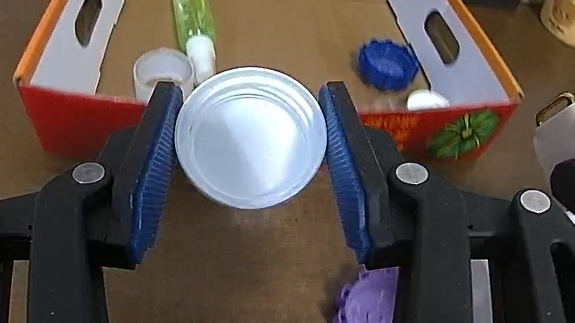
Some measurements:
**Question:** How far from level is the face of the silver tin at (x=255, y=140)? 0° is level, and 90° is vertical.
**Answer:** 30 deg

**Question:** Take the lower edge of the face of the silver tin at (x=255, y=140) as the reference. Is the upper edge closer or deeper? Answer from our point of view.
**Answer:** deeper

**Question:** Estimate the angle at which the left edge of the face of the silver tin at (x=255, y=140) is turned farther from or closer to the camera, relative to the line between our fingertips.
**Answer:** farther by 2 deg

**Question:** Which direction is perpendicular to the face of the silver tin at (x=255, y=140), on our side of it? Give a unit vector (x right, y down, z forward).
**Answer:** [0.06, -0.10, -0.99]

